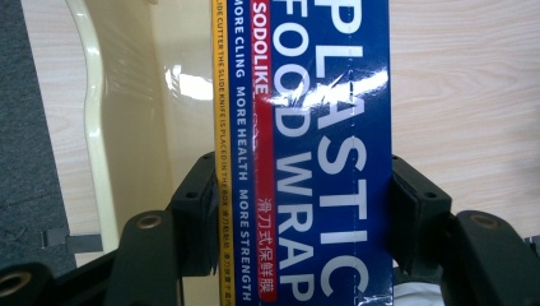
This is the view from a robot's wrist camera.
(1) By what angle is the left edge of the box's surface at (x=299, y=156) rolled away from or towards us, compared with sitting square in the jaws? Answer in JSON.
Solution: {"direction": "towards", "degrees": 4}
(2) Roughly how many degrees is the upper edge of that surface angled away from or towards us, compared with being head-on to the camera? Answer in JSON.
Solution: {"direction": "towards", "degrees": 1}
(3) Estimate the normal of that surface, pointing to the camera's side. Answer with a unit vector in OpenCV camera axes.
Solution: x=0.06, y=0.01, z=-1.00
